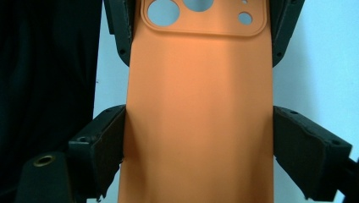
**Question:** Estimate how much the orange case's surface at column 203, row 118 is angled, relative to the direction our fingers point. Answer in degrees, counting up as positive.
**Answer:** 23

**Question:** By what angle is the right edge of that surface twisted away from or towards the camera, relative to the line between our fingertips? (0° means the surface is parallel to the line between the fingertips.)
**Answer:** 0°

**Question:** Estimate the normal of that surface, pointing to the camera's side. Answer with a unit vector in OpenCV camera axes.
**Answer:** [0.01, -0.09, -1.00]

